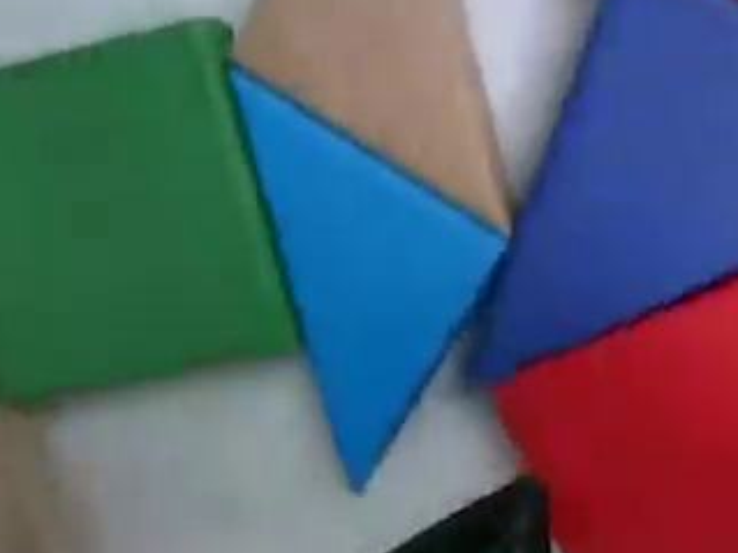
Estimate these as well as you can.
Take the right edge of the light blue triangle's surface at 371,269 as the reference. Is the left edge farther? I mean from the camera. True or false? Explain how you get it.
Normal (right, down, forward): (-0.33, 0.27, -0.91)
Result: true
